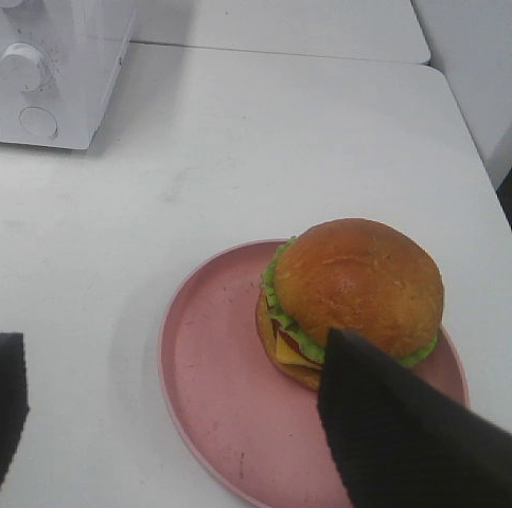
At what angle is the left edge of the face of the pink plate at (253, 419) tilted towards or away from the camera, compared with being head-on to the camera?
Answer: 10° towards.
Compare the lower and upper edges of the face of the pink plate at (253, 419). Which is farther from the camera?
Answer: Upper.
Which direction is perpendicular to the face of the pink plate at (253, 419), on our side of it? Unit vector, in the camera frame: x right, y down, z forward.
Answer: (0.15, -0.62, -0.77)
